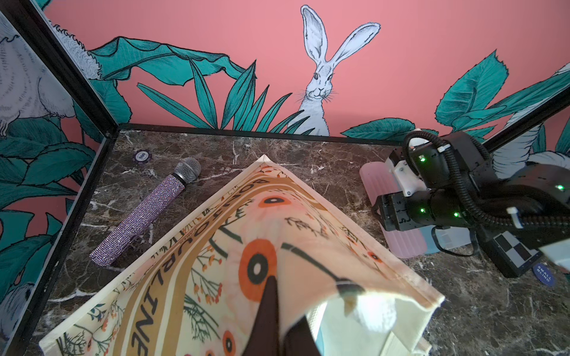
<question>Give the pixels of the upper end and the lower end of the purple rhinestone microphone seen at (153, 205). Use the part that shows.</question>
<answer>(197, 161) and (96, 263)</answer>
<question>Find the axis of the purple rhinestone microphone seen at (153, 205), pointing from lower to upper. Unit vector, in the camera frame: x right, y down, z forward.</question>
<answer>x=0.51, y=-0.72, z=0.47</answer>
